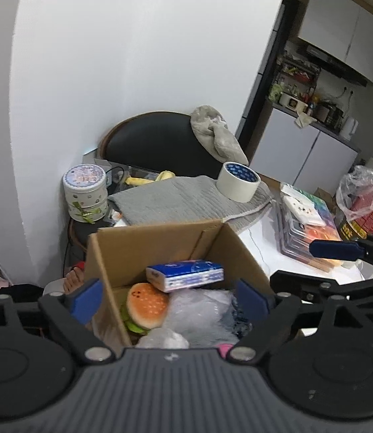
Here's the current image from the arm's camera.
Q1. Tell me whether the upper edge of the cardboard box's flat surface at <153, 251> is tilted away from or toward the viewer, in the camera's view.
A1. Toward the viewer.

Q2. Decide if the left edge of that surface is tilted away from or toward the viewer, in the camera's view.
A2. Toward the viewer.

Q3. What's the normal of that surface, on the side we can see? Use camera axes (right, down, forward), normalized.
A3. [0.48, 0.59, -0.64]

